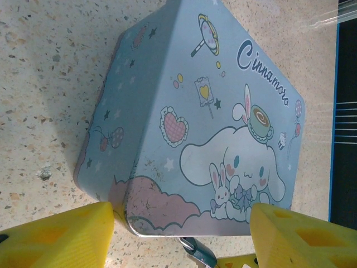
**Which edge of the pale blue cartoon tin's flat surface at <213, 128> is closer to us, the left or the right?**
Left

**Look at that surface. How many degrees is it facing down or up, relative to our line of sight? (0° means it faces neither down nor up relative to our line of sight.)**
1 degree up

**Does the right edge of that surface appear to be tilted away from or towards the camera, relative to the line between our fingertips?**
Away

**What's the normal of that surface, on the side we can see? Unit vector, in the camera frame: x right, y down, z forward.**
(0.65, 0.01, -0.76)

